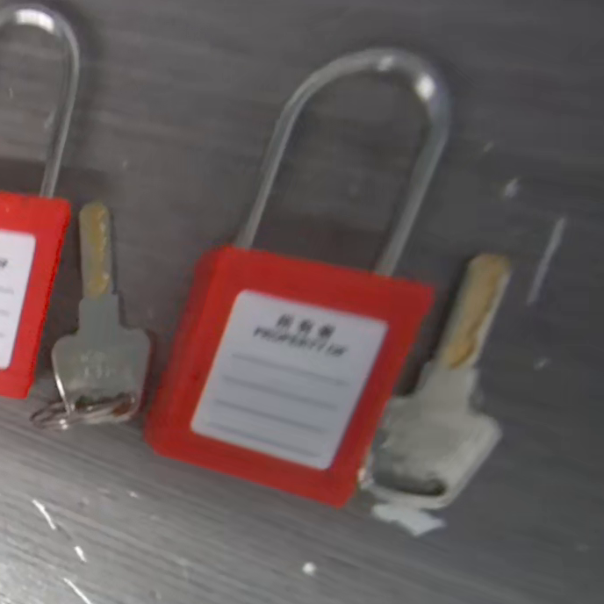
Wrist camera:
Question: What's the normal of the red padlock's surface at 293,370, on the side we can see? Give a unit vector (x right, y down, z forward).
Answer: x=0.31, y=0.01, z=-0.95

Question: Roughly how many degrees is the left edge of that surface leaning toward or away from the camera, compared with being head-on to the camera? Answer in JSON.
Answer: {"direction": "toward", "degrees": 18}

